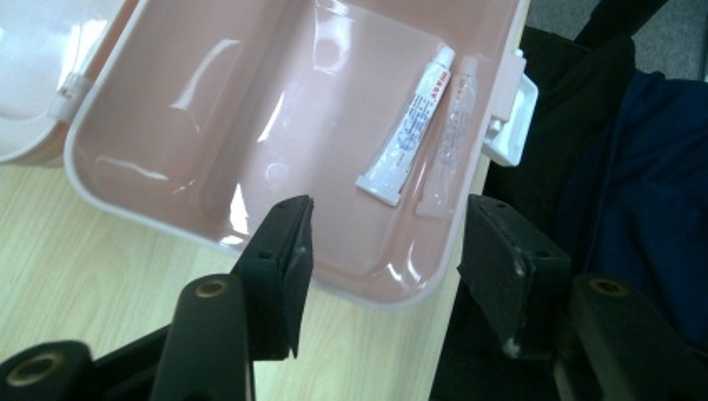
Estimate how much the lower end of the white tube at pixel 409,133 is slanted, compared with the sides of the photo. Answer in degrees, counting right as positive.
-28
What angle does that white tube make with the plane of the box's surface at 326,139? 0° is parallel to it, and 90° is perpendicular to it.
5°
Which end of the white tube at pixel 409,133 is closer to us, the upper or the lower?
lower
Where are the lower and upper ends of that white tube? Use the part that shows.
376,197 and 446,63
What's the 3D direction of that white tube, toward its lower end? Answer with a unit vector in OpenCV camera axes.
x=-0.46, y=0.88, z=-0.08
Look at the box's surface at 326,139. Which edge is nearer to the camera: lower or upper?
lower
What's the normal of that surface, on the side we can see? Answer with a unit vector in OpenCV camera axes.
x=0.09, y=-0.14, z=-0.99
